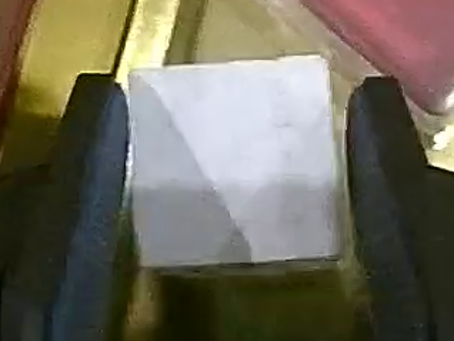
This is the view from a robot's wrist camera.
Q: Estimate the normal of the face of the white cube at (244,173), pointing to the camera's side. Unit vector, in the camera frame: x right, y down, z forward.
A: x=-0.07, y=-0.07, z=-0.99
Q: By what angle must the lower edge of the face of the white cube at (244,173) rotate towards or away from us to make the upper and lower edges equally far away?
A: Turn it away from us by 4 deg
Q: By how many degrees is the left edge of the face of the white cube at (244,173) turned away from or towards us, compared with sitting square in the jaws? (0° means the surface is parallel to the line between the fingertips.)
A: Away by 5 deg
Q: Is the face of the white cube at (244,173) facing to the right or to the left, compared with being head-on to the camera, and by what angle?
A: Left by 3 deg
